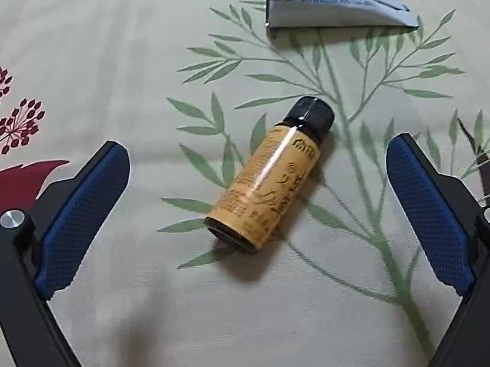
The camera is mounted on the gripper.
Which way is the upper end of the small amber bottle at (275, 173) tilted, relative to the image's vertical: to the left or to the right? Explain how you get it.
Ends: upper (320, 98); lower (228, 245)
Result: Right.
